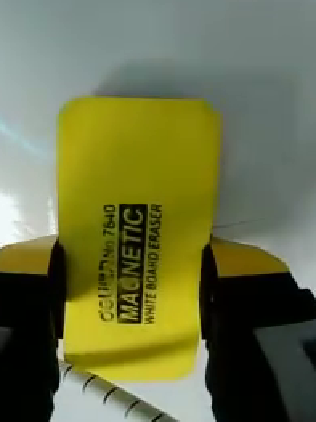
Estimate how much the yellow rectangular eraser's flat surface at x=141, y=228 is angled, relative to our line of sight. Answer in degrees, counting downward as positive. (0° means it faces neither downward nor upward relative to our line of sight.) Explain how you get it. Normal (right, down, forward): [0.10, 0.24, -0.96]
Result: 17
